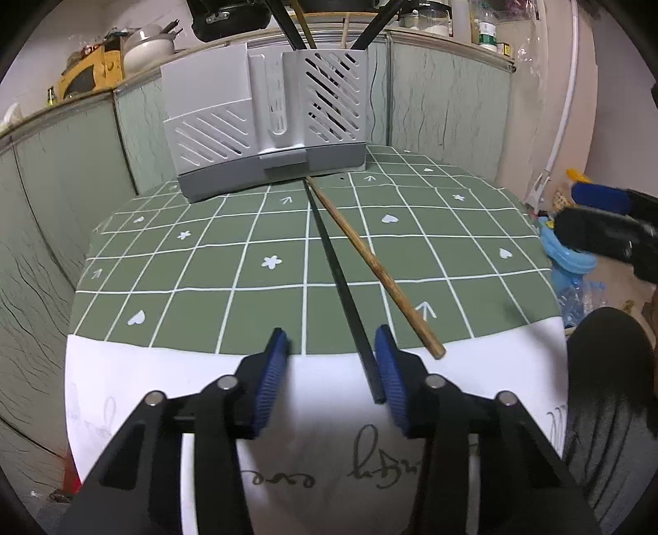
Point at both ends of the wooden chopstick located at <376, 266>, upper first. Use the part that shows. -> <306, 178> and <441, 357>
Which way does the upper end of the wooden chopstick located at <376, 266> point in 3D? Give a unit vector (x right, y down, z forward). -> x=-0.35, y=-0.63, z=0.70
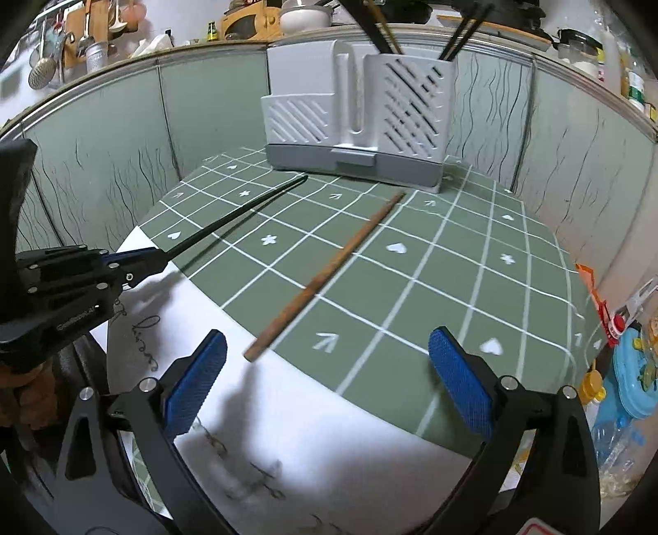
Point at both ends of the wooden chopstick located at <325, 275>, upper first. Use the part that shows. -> <403, 190> and <246, 359>
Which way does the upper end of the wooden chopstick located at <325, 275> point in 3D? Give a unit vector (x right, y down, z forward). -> x=0.55, y=-0.59, z=0.59
